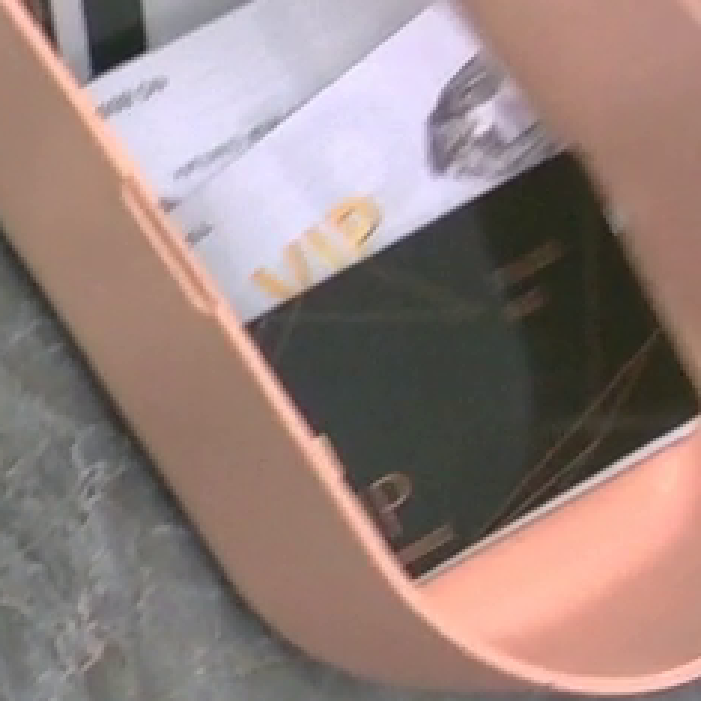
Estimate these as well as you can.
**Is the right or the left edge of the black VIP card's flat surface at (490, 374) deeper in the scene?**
right

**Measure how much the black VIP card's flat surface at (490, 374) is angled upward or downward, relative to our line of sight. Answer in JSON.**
{"direction": "up", "degrees": 12}

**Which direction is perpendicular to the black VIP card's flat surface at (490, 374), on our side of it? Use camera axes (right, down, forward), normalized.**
[0.64, -0.17, -0.75]

